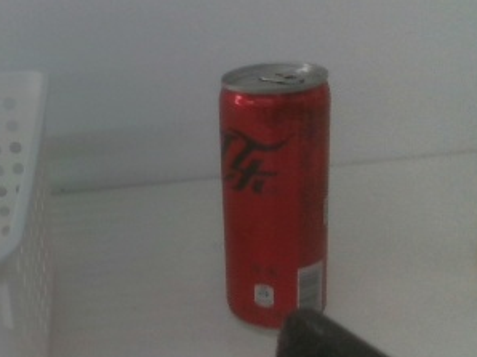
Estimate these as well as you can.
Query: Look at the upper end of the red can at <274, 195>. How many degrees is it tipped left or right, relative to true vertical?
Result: Left by 1 degree
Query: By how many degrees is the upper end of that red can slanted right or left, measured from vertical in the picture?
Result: Left by 1 degree
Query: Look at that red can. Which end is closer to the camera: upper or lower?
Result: The upper end
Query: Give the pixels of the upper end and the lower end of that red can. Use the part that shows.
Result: <272, 64> and <276, 327>
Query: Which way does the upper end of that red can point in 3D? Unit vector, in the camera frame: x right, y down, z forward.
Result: [-0.03, -0.90, -0.43]
